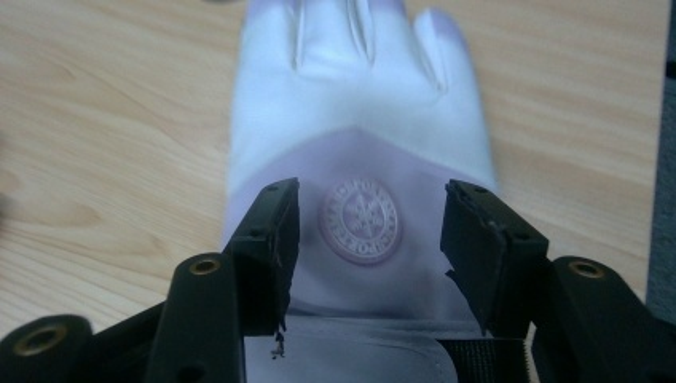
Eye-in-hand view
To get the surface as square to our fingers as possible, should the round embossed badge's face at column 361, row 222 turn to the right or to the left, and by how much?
Turn it right by 2 degrees
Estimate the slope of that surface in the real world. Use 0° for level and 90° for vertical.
20 degrees
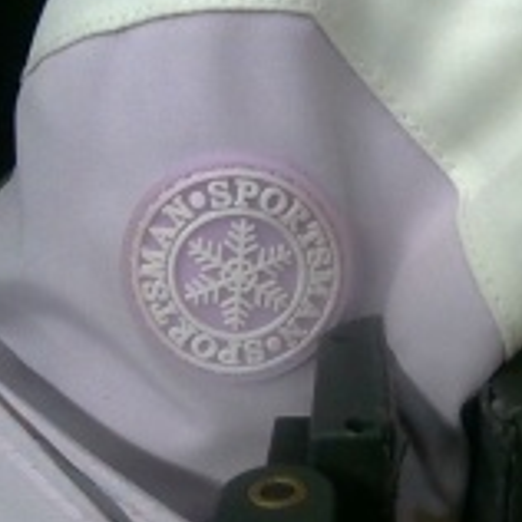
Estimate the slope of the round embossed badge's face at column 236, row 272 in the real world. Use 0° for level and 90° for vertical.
47 degrees
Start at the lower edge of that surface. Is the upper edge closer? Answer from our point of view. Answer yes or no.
Yes
